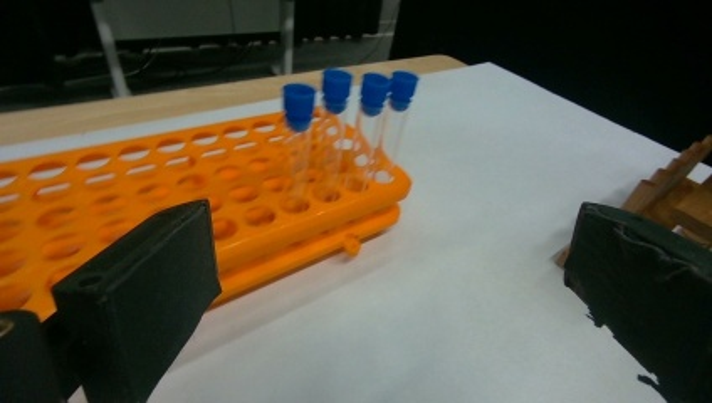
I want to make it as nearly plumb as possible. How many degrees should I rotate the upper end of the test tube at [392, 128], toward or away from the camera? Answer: turn it toward the camera by 5 degrees
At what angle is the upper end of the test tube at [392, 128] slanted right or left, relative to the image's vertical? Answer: right by 14 degrees
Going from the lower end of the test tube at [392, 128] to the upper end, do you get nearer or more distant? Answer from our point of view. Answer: nearer
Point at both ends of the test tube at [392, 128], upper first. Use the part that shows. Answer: [407, 71] and [379, 182]
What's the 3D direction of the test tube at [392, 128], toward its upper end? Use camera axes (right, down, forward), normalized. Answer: [0.17, -0.80, -0.58]
